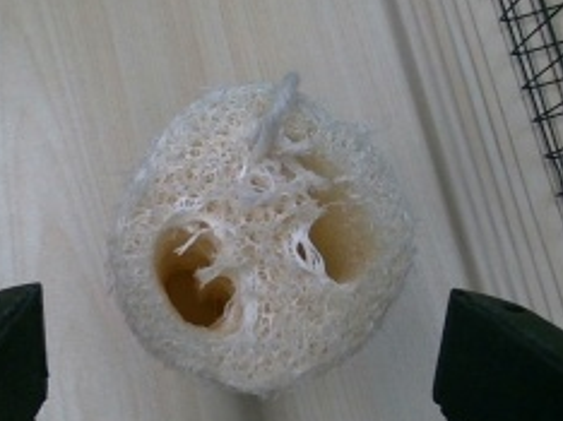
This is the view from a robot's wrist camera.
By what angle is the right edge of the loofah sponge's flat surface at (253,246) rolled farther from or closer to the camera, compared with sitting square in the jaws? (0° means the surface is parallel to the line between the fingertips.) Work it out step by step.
Normal (right, down, forward): x=0.15, y=-0.13, z=-0.98
Line between the fingertips: x=0.98, y=0.02, z=0.18
Result: 2 deg closer.
